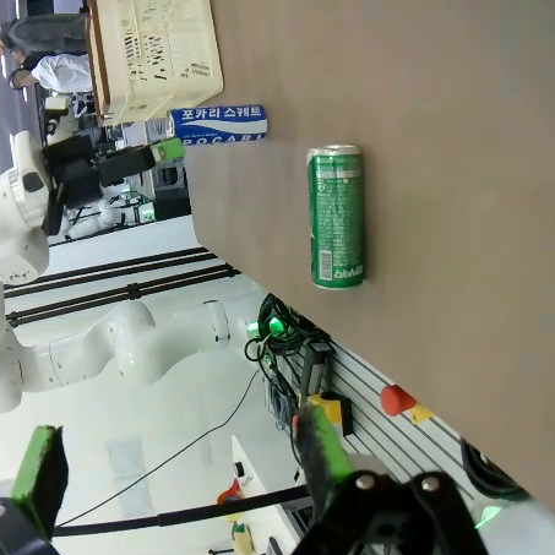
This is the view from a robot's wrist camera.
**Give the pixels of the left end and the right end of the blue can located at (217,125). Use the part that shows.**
(167,130) and (266,121)

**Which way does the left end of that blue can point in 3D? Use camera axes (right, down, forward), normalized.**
[-0.86, 0.21, -0.47]

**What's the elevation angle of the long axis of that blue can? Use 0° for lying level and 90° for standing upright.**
83 degrees

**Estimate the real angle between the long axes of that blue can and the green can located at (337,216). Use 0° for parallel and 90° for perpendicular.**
89 degrees

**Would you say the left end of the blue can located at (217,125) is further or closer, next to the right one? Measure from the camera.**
closer

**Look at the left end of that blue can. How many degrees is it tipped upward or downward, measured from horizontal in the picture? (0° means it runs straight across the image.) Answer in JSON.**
{"direction": "down", "degrees": 5}

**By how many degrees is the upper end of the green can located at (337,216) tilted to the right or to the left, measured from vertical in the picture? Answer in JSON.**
{"direction": "left", "degrees": 2}

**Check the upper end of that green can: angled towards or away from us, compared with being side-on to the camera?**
towards

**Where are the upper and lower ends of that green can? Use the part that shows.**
(333,145) and (337,288)

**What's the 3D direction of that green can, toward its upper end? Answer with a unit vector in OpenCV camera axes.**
[-0.04, -0.95, -0.31]

